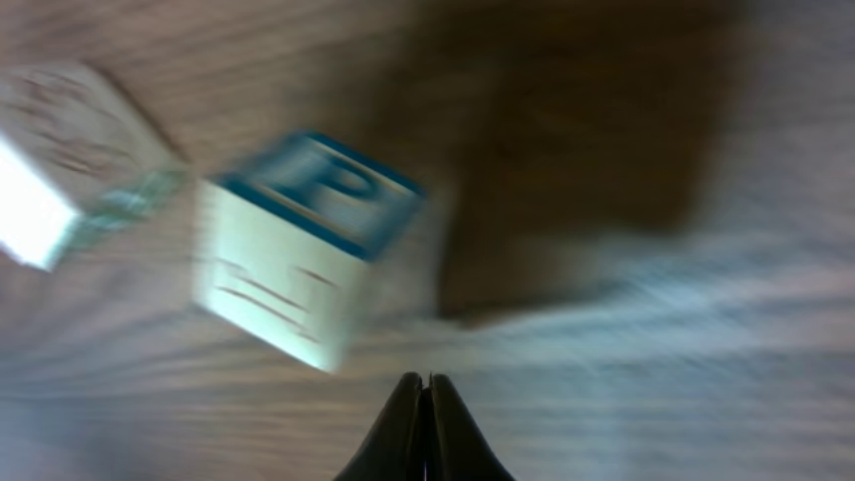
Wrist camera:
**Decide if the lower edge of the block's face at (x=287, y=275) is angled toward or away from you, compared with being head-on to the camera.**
away

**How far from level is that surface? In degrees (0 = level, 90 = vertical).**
8°

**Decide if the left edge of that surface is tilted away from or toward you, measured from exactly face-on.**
away

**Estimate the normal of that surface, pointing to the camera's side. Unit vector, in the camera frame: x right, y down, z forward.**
(-0.25, 0.39, -0.89)

